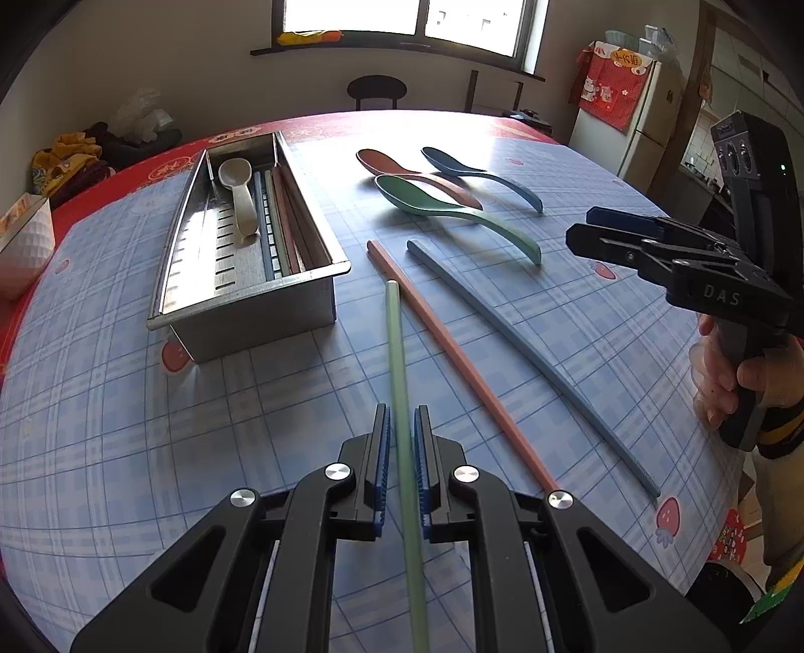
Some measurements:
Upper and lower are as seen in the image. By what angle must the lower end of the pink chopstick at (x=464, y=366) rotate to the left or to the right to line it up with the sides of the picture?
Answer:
Turn it to the left by 36 degrees.
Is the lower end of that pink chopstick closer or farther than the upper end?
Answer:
Closer.
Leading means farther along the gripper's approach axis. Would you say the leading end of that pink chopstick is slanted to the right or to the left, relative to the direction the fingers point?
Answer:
To the left.
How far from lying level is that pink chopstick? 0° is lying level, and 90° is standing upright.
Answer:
0 degrees.
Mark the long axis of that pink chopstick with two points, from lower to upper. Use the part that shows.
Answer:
(x=554, y=492) and (x=368, y=241)
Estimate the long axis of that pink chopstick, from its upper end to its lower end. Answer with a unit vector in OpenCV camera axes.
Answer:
x=0.48, y=0.70, z=-0.52
